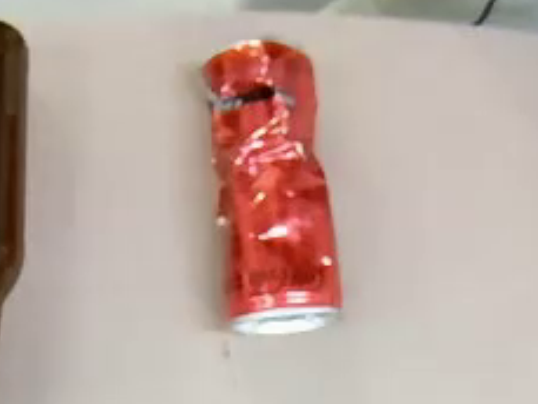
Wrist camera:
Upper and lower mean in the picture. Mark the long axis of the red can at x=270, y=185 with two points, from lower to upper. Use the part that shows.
x=282, y=331 and x=253, y=40
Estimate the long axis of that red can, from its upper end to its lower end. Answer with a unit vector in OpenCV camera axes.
(0.07, 0.91, -0.41)
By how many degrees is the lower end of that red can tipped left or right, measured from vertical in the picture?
right by 6°
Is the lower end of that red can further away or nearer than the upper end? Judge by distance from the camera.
nearer
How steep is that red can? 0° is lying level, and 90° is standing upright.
6°
